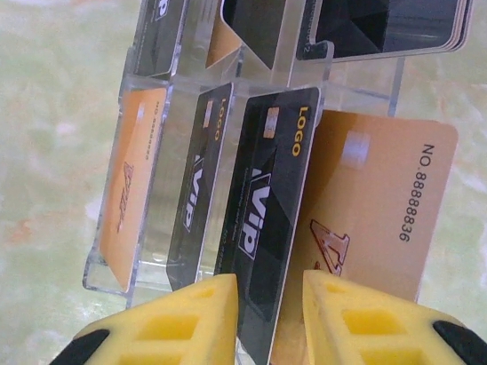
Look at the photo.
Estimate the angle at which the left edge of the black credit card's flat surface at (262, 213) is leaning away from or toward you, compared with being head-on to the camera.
away by 62 deg
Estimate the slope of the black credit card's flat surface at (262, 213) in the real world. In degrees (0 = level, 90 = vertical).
71 deg
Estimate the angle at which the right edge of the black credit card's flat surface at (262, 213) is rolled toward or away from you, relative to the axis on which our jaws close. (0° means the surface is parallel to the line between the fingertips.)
toward by 60 deg
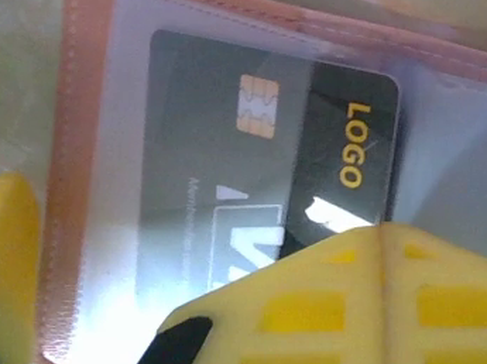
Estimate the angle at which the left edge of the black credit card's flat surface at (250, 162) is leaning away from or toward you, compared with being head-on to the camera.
away by 34 deg
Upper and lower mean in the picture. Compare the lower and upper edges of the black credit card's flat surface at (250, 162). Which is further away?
lower
